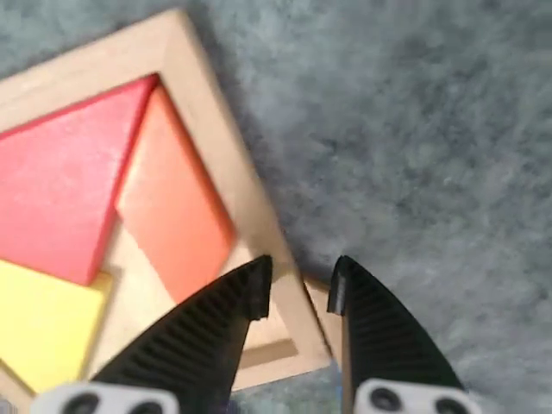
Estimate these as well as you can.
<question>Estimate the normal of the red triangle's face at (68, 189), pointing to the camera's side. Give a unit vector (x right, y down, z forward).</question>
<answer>[-0.05, 0.50, -0.86]</answer>
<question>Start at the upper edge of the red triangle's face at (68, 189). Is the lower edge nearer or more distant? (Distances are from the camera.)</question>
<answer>more distant</answer>
